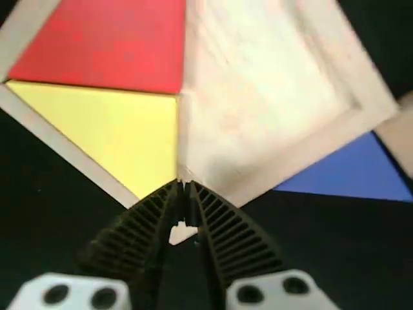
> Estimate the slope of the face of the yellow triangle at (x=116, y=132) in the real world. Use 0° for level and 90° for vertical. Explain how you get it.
Normal (right, down, forward): [-0.05, 0.52, -0.85]
Up: [-0.03, 0.52, -0.85]
Result: 1 deg
